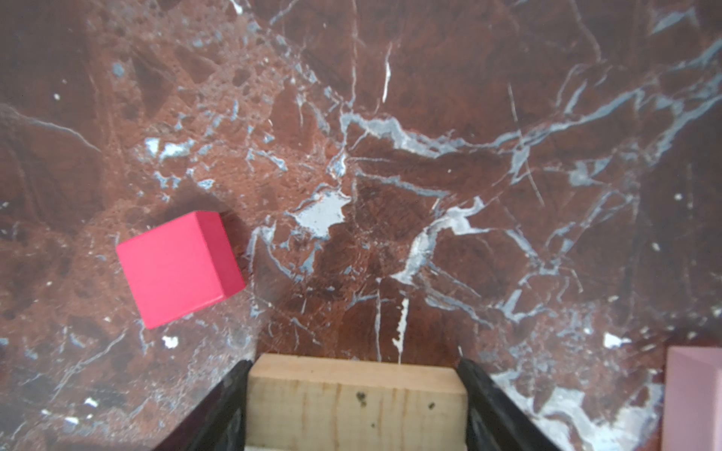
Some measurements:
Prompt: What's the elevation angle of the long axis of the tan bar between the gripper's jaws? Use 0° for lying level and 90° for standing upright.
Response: 0°

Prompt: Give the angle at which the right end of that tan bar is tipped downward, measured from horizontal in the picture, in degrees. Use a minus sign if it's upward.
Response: 2

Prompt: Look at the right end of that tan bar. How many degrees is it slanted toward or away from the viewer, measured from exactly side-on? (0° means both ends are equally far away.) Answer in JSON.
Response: {"direction": "none", "degrees": 0}

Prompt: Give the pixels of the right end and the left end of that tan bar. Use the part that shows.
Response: (469, 408) and (243, 401)

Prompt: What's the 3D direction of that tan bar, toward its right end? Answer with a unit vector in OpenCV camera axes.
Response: [1.00, 0.01, 0.01]

